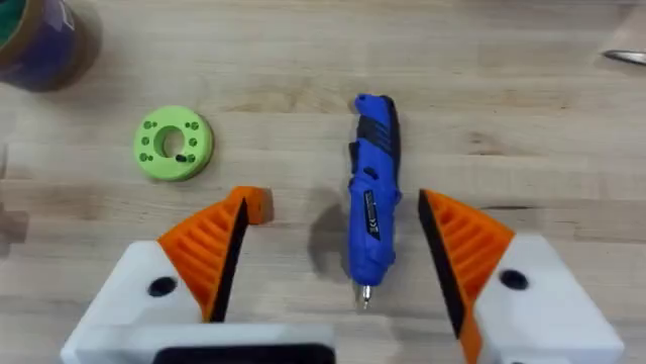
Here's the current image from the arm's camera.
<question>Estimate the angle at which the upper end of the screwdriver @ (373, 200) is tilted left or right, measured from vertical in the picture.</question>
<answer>Right by 4 deg</answer>
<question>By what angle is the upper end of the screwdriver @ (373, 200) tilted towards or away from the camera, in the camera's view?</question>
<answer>Away by 8 deg</answer>
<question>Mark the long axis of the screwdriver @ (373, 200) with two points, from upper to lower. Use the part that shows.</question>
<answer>(381, 94) and (364, 308)</answer>
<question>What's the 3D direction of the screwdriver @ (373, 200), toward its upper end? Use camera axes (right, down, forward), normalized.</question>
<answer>(0.10, -0.98, 0.16)</answer>
